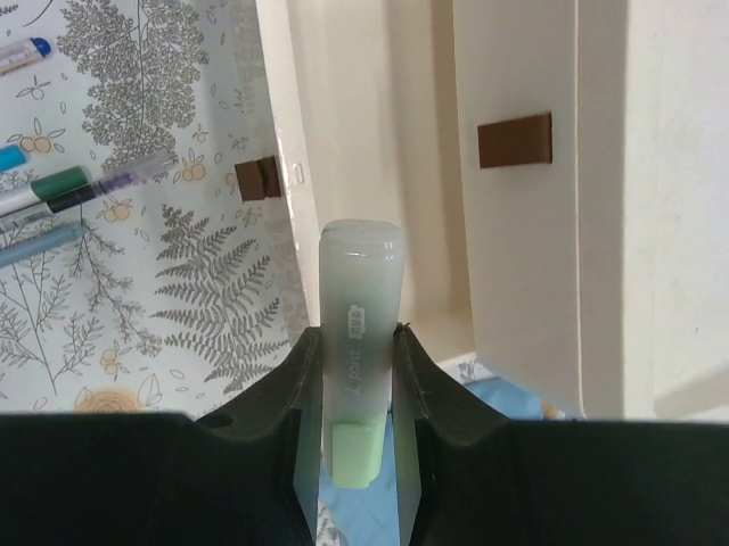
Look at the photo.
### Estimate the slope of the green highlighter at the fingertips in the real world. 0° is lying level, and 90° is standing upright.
12 degrees.

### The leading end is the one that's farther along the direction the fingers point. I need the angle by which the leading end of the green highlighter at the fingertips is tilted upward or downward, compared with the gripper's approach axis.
Up by 63 degrees.

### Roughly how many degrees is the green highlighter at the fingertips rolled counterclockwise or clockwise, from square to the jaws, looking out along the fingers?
CW by 3 degrees.

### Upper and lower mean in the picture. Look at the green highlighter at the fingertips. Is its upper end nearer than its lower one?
Yes.

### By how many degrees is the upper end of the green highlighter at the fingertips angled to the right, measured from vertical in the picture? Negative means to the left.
3

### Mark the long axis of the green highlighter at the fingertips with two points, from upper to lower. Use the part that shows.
[364, 220] and [351, 488]

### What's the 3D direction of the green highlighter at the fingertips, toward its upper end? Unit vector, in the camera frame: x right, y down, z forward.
(0.05, -0.92, -0.38)

